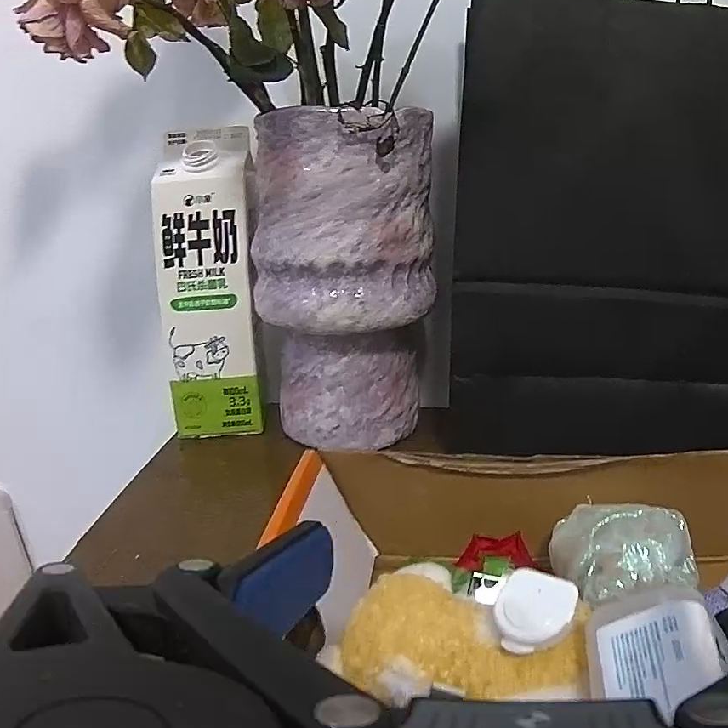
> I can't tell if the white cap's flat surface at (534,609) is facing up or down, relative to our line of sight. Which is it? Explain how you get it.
Normal (right, down, forward): x=-0.33, y=-0.72, z=-0.61
Result: Up
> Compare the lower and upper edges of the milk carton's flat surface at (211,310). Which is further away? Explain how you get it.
Normal (right, down, forward): x=0.05, y=0.31, z=-0.95
Result: The lower edge
